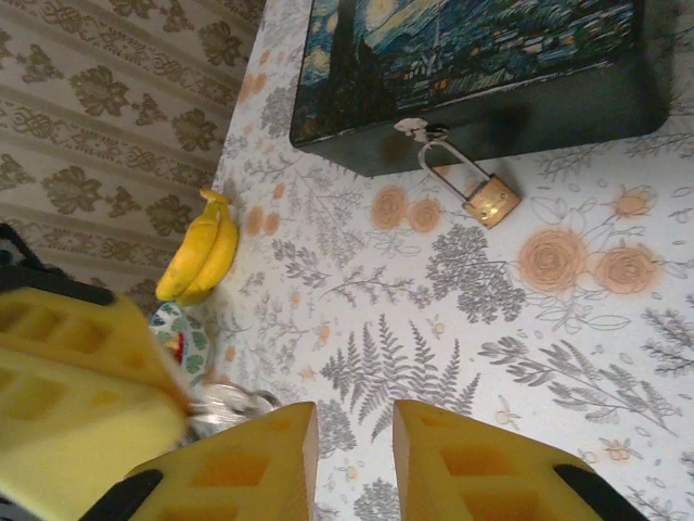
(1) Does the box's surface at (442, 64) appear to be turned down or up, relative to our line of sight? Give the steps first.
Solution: Normal (right, down, forward): (-0.71, -0.17, -0.68)
Result: up
